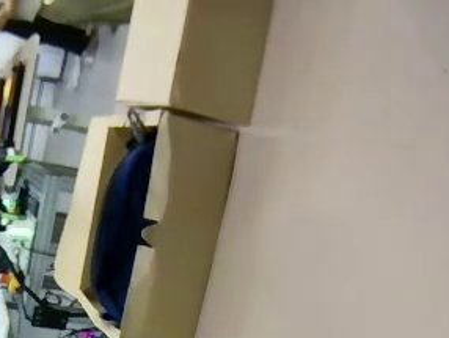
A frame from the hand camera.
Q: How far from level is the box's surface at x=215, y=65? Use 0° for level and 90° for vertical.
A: 89 deg
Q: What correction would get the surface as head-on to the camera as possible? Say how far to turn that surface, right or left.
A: Turn it 24 deg left
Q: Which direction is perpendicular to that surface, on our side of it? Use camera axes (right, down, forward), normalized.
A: [0.42, 0.10, -0.90]
